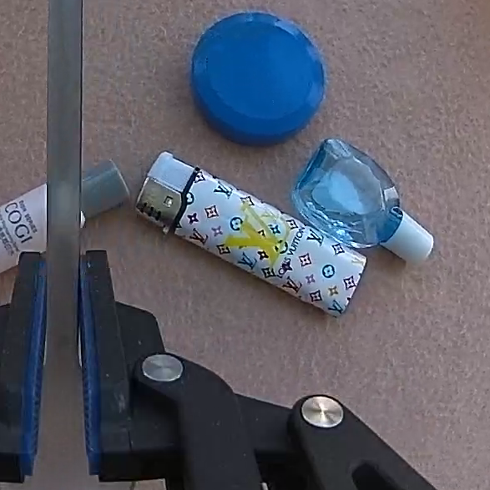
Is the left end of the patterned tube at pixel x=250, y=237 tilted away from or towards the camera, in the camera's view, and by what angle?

towards the camera by 5°

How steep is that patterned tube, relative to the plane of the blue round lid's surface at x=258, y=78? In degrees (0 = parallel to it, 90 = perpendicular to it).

0°

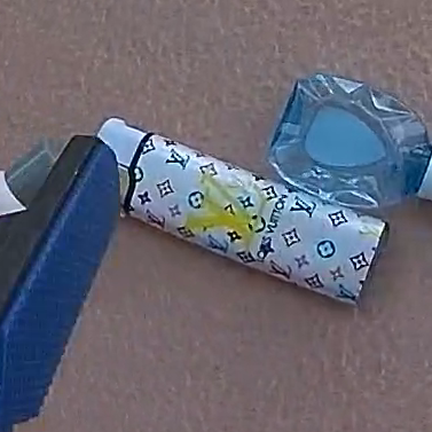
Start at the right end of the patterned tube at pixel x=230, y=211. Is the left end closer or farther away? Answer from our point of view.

farther away

